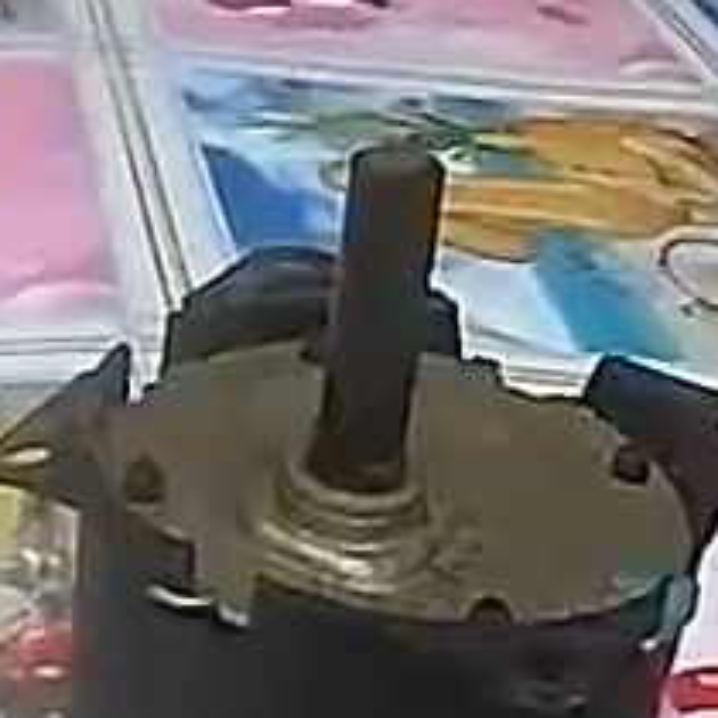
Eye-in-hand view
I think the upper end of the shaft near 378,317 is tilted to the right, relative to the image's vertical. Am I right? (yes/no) yes
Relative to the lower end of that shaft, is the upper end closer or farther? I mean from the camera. closer
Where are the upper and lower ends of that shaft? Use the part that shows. 404,143 and 352,492
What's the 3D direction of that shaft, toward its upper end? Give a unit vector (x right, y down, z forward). [0.15, -0.96, -0.25]
